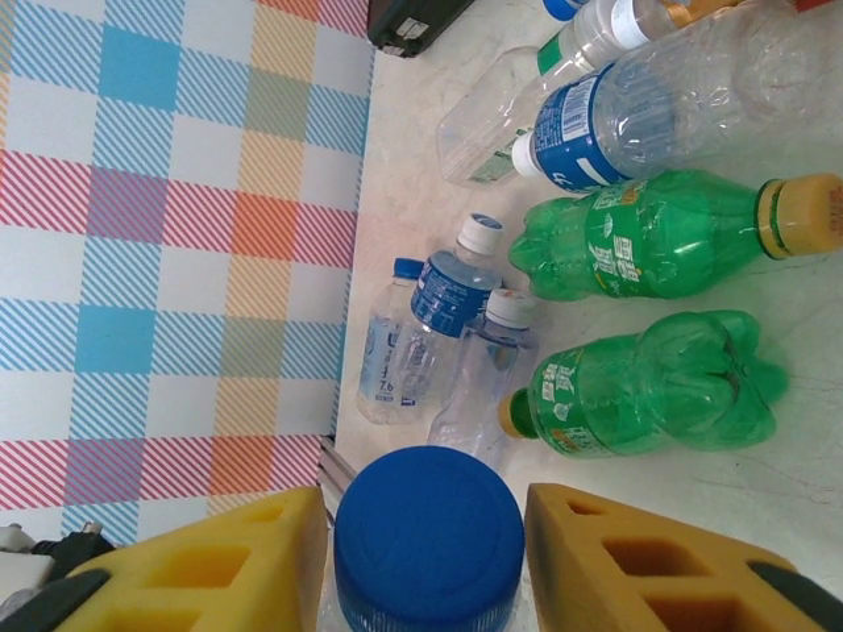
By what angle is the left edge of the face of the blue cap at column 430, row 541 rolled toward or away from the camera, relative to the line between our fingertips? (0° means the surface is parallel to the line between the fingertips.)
away by 1°
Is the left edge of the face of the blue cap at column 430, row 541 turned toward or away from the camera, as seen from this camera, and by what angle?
away by 1°
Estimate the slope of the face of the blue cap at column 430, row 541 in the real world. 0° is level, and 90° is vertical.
66°
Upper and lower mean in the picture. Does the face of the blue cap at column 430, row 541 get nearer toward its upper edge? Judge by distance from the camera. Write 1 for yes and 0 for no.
0
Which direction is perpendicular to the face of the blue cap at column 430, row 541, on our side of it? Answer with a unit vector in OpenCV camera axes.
x=-0.03, y=-0.70, z=-0.71
